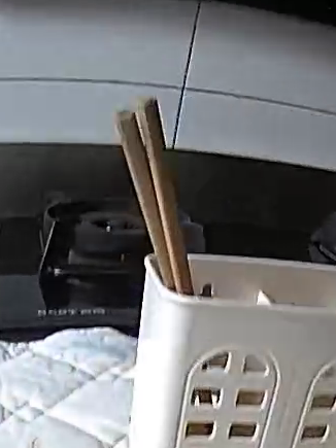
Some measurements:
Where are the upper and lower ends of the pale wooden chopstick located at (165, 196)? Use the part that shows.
(145, 97) and (186, 297)
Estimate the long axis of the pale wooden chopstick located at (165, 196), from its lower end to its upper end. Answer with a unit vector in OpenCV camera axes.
[-0.17, -0.82, -0.55]
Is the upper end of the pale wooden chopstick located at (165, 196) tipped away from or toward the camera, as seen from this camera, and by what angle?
Toward the camera by 32°
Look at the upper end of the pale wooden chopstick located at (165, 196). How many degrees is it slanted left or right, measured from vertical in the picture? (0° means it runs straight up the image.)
Left by 12°
